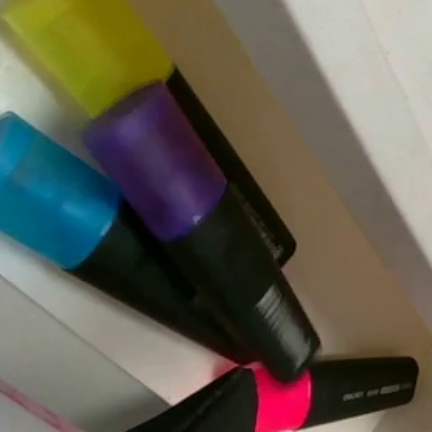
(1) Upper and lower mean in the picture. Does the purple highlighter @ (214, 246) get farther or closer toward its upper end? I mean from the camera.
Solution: Closer
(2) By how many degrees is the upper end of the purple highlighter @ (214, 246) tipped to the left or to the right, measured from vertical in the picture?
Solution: 34° to the left
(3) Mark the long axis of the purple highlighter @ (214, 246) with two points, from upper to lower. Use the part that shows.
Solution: (116, 102) and (302, 374)
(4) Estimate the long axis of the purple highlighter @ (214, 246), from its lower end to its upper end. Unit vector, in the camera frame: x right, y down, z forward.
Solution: [-0.48, -0.77, -0.42]
